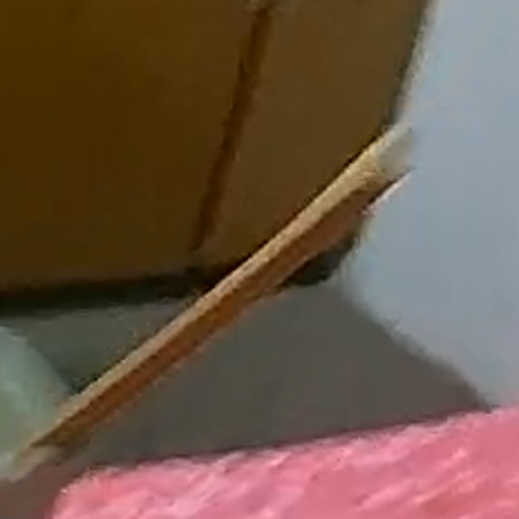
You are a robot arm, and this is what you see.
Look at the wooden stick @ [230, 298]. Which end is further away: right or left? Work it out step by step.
Ends: right [410, 141]; left [42, 449]
Axis, left to right (right, down, forward): x=0.70, y=-0.59, z=-0.40
Result: the left end
